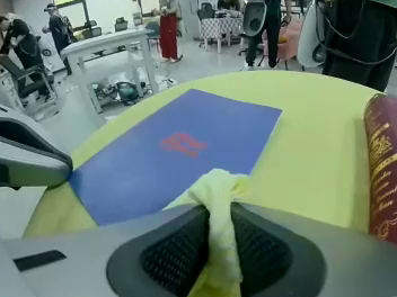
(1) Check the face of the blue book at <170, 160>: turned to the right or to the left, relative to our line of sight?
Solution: left
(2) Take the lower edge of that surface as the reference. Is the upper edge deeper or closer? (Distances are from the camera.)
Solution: deeper
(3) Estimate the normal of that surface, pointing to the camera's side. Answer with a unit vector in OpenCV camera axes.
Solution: x=-0.13, y=-0.68, z=-0.72
